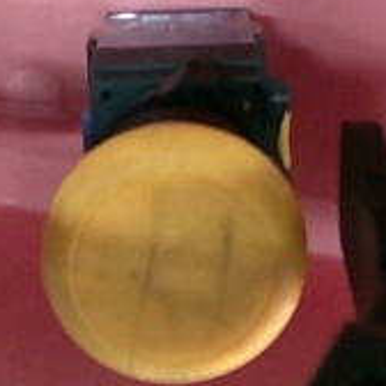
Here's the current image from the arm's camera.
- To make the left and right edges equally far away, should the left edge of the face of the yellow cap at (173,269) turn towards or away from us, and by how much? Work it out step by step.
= Normal (right, down, forward): [-0.03, 0.35, -0.94]
Result: turn it 3 degrees towards us
